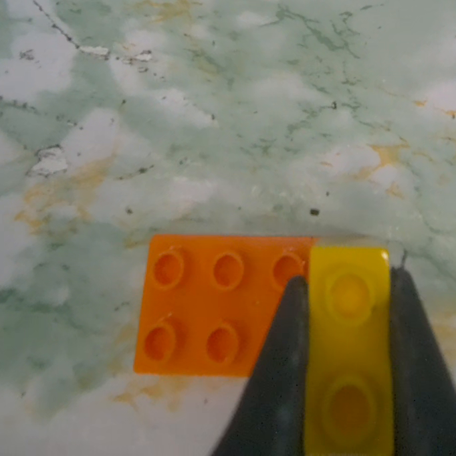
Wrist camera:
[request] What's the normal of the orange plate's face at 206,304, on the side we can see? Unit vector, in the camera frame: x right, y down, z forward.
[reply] x=-0.23, y=0.07, z=-0.97
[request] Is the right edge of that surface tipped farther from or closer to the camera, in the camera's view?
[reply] Closer.
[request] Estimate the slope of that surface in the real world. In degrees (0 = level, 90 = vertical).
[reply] 3 deg.
